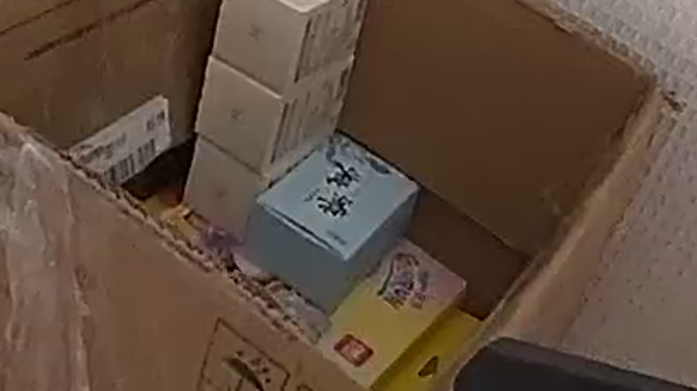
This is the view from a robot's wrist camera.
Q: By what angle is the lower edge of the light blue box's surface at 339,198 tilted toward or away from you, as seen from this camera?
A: toward me by 53°
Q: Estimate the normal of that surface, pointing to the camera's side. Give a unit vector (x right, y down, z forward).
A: x=0.30, y=-0.76, z=-0.57
